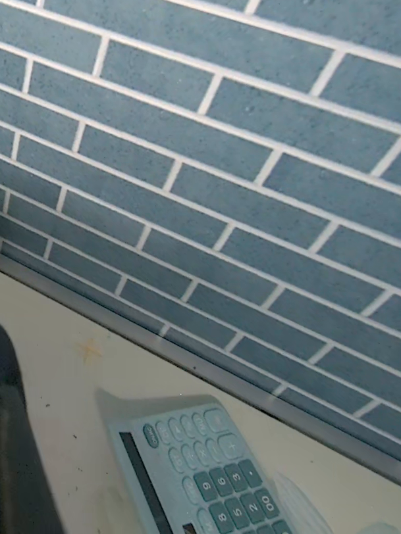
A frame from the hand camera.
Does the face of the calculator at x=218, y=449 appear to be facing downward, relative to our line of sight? no
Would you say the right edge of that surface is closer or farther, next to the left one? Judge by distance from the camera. farther
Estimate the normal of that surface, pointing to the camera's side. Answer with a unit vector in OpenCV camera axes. [0.50, -0.63, -0.59]
